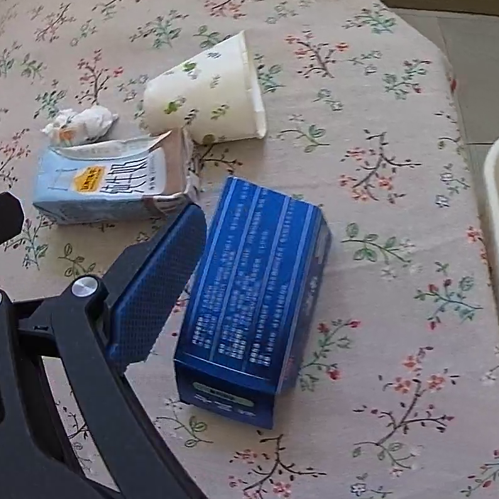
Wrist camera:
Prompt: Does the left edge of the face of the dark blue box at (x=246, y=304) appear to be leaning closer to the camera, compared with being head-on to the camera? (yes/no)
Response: No

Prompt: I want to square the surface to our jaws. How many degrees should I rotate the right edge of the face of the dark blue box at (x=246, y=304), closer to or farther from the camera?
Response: Turn it 5 deg closer to the camera

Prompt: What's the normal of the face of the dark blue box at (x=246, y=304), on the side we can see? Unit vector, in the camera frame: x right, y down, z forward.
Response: (-0.17, -0.22, -0.96)

